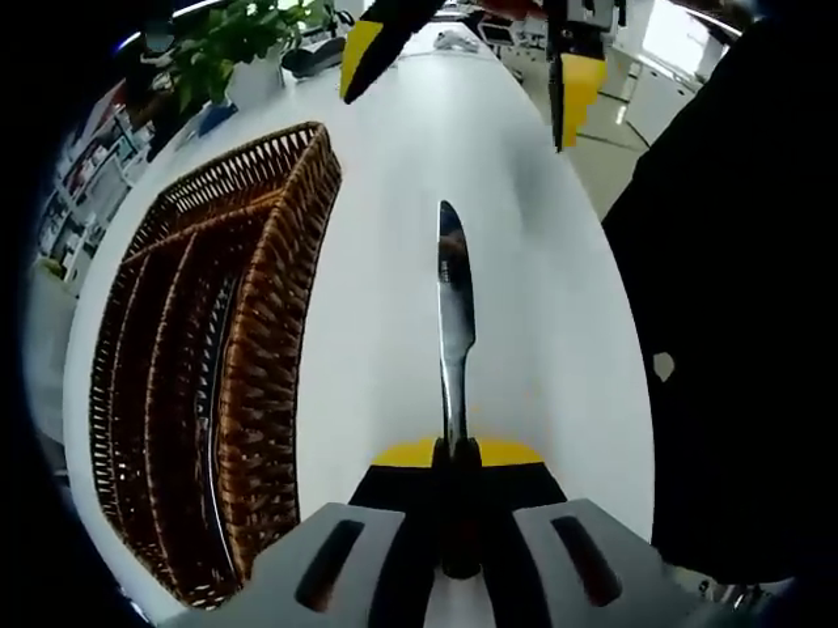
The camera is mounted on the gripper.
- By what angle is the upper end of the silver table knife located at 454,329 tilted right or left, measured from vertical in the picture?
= 1° left
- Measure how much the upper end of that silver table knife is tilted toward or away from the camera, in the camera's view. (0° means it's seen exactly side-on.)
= 25° away
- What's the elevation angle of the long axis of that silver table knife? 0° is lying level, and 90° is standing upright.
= 1°
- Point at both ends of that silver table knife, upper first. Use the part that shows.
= 452,200 and 455,458
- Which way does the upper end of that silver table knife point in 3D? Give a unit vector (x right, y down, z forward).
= [0.04, -0.92, 0.39]
